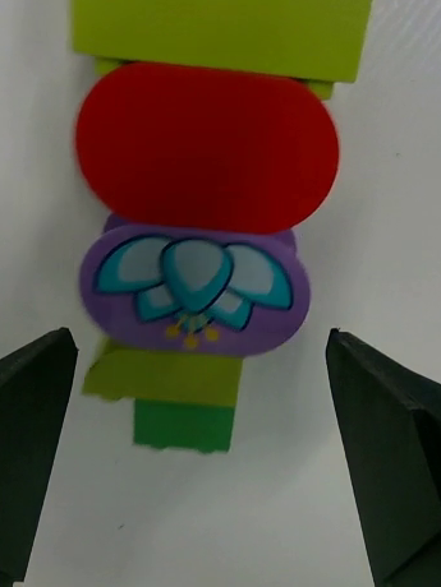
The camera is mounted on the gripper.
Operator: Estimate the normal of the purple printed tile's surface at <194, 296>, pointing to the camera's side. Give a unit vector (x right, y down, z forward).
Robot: [-0.02, 0.47, -0.88]
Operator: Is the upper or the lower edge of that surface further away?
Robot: lower
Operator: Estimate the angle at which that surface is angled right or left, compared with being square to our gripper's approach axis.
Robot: left by 1°
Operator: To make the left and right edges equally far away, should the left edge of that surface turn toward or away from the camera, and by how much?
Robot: turn it toward the camera by 4°
